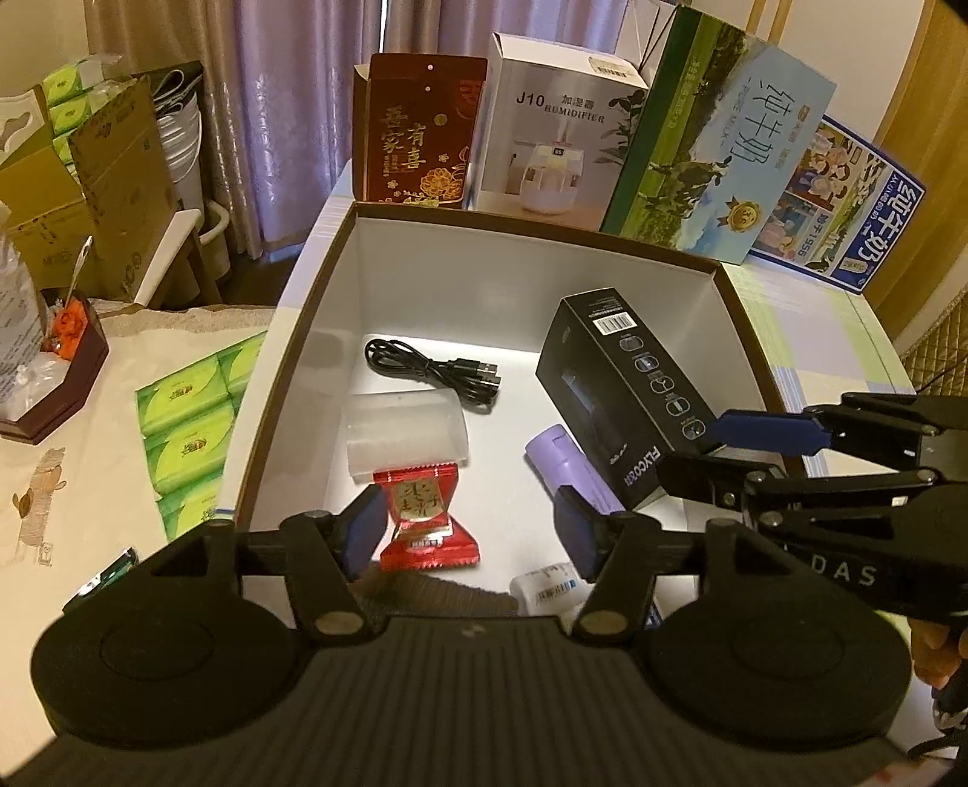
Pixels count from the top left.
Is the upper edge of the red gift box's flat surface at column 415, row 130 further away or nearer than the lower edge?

nearer

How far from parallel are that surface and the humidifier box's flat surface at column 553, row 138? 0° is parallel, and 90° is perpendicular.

16°

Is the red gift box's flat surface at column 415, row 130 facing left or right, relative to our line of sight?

right

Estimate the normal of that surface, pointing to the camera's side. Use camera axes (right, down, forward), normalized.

x=0.31, y=0.79, z=-0.53

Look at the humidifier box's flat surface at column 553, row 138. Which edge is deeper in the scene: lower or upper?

lower

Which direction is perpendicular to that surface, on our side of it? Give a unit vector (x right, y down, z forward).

x=0.04, y=0.83, z=-0.56

